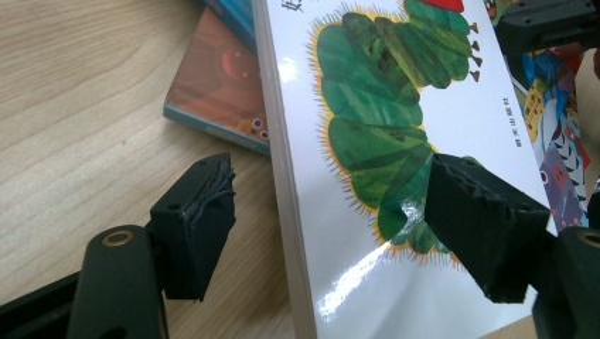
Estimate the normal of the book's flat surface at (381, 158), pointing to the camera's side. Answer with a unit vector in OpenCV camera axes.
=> x=0.39, y=-0.23, z=-0.89
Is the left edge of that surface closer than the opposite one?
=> yes
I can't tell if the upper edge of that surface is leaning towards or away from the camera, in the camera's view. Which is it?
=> away
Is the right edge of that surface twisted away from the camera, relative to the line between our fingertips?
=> yes
